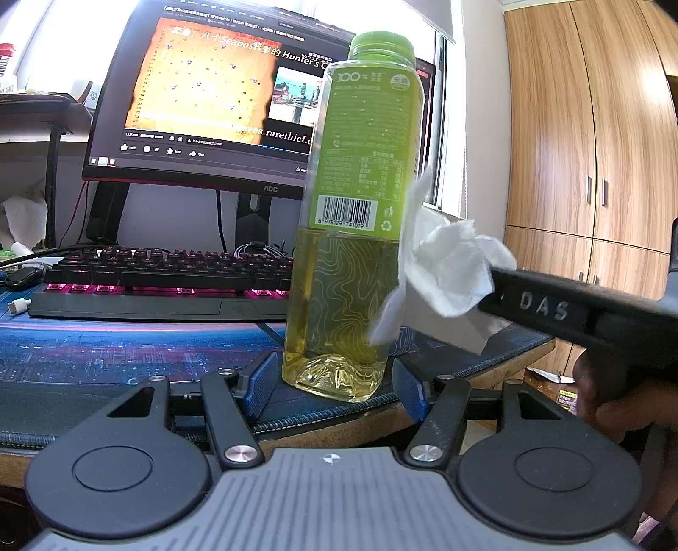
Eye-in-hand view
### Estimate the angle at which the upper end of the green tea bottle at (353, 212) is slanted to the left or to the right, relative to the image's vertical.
10° right

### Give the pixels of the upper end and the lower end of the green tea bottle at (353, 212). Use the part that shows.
(384, 31) and (319, 396)

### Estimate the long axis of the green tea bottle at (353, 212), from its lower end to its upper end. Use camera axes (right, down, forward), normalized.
(0.18, -0.98, -0.13)

